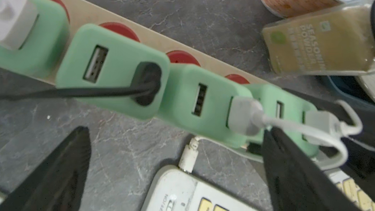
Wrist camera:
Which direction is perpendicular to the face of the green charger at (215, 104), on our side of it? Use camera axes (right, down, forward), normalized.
(0.39, 0.15, -0.91)
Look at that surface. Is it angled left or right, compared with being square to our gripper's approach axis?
Right.
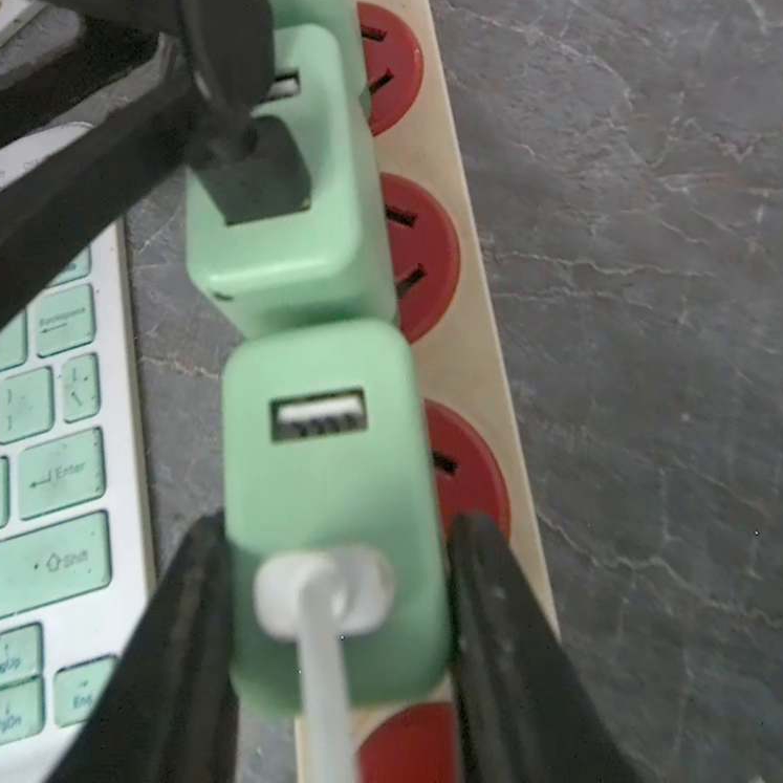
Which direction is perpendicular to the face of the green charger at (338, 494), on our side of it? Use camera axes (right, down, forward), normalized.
(-0.03, -0.19, -0.98)
